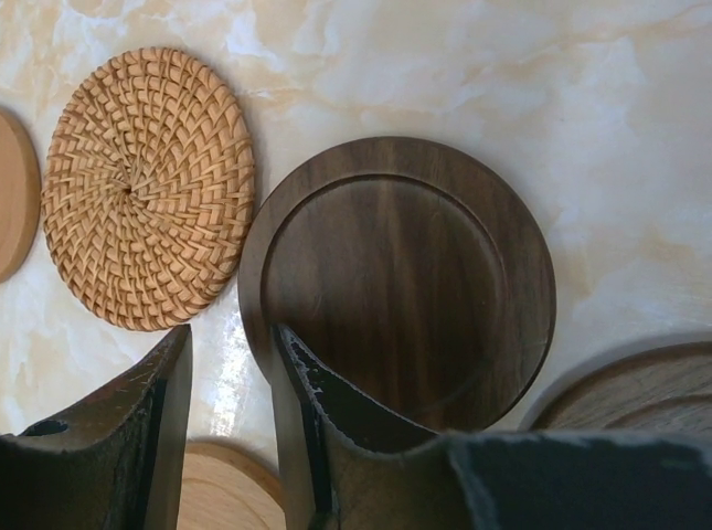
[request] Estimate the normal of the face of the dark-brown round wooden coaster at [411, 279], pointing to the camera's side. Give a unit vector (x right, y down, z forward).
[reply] x=-0.30, y=0.04, z=-0.95
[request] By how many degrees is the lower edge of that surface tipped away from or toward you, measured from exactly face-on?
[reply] 4 degrees away from me
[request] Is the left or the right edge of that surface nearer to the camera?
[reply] The right edge
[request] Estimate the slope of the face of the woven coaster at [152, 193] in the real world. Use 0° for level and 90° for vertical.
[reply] 1 degree
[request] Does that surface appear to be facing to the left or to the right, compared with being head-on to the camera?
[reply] To the left
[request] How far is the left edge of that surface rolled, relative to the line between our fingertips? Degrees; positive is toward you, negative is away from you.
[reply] -32
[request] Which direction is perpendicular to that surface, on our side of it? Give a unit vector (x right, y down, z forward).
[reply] x=-0.31, y=0.05, z=-0.95
